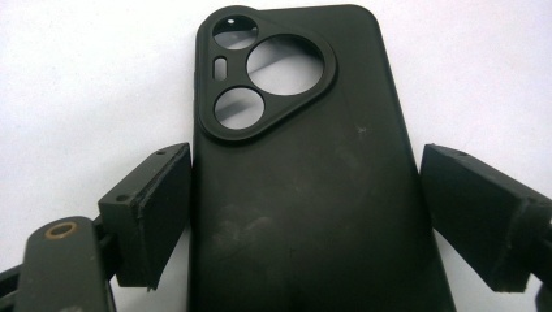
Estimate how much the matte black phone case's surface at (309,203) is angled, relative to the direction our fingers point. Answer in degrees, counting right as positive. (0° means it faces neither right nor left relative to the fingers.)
-2
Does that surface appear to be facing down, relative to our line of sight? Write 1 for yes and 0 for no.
0
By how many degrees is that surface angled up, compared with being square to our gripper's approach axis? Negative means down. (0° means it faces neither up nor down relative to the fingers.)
37
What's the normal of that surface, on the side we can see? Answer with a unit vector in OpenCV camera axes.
[-0.03, -0.33, -0.94]
